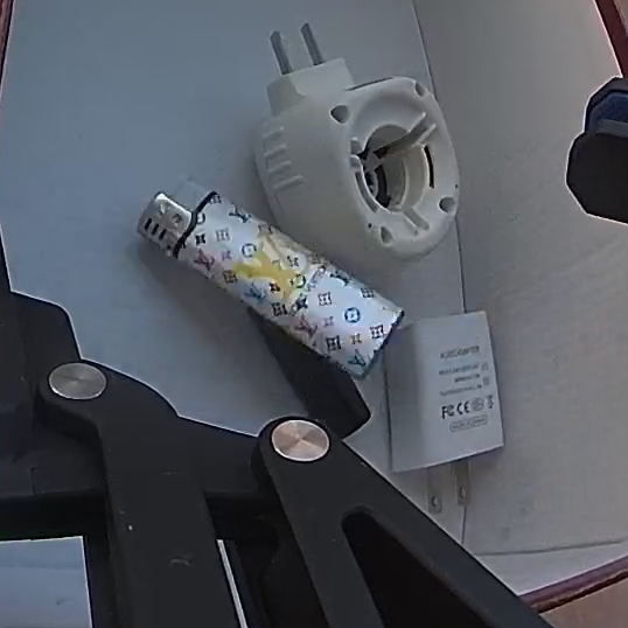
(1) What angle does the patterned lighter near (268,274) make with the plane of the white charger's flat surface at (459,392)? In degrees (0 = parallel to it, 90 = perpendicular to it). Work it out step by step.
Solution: Ends: right (382,353); left (153,196)
Axis, left to right (right, down, forward): x=0.82, y=0.56, z=0.09
Other normal: x=0.43, y=-0.26, z=-0.87
Result: 7°
